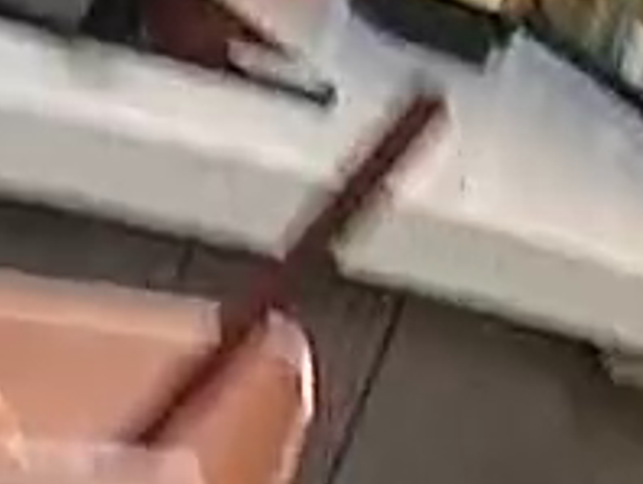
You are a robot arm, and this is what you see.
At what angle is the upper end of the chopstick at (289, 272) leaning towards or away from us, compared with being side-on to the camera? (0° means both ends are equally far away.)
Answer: Towards us by 3°
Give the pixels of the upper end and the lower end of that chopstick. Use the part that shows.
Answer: (438, 90) and (133, 452)
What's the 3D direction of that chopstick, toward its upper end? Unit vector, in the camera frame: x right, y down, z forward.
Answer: x=0.67, y=-0.74, z=-0.03
